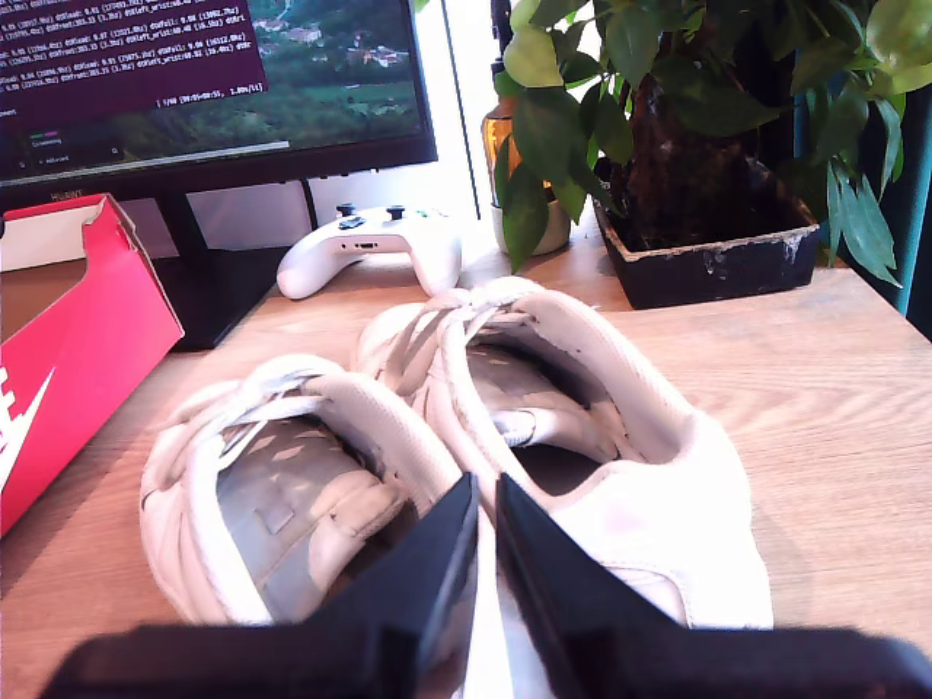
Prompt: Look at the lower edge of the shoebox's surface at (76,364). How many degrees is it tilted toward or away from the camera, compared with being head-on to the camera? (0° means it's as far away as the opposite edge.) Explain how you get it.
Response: Normal (right, down, forward): x=0.97, y=-0.07, z=-0.21
Result: 5° toward

